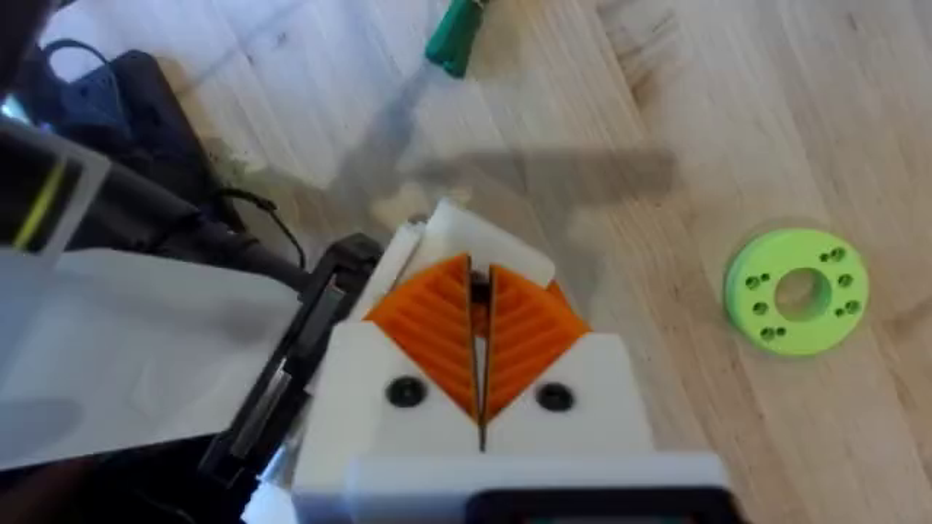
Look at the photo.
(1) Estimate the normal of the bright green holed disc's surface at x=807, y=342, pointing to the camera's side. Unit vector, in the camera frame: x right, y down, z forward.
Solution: [-0.06, 0.17, -0.98]
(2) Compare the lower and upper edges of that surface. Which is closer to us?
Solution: the upper edge
